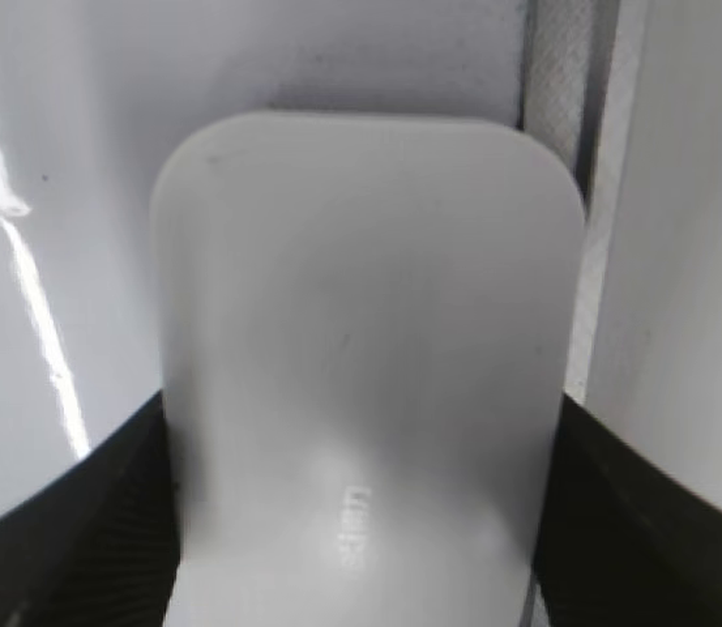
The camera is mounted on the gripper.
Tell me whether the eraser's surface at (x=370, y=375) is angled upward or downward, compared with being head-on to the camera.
Down.
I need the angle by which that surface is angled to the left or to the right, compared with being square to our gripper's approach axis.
2° left.
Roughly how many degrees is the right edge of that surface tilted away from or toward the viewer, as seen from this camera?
1° away.
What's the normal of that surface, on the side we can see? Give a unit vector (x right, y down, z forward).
x=0.00, y=0.32, z=-0.95
